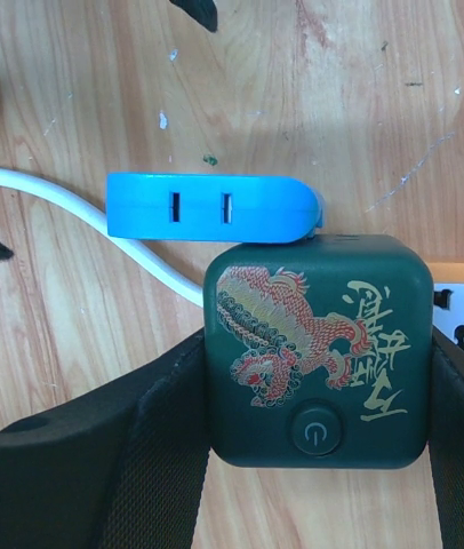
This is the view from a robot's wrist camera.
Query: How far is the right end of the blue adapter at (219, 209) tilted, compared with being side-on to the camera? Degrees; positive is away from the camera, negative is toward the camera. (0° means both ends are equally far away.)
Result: -8
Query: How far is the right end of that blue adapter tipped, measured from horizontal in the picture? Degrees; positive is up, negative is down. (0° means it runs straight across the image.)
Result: -2
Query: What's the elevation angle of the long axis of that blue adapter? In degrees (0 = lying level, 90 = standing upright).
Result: 9 degrees
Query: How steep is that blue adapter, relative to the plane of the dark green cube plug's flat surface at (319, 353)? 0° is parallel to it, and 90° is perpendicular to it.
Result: 7 degrees
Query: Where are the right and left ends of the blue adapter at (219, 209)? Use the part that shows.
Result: (323, 214) and (106, 204)
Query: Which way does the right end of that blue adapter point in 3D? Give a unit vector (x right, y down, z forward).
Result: (0.99, 0.03, -0.11)
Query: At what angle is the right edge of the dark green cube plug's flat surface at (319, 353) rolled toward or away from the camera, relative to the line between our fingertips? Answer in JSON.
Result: {"direction": "toward", "degrees": 1}
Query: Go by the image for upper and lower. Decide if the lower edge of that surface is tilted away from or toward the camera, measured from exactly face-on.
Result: Away
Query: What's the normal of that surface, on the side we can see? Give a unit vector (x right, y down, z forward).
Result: (-0.24, 0.11, -0.96)
